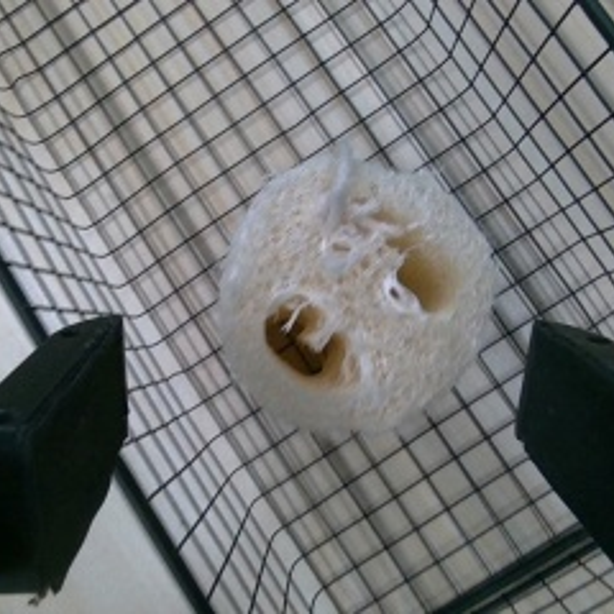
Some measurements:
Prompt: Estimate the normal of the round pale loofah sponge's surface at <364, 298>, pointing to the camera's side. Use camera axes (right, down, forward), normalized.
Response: (0.08, 0.17, -0.98)

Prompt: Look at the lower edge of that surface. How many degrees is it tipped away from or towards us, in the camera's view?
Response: away by 9 degrees

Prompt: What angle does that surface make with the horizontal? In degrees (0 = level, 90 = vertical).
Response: 14 degrees

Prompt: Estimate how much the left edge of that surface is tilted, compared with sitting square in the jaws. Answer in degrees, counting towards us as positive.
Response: 0

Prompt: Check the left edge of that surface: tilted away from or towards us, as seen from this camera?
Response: towards

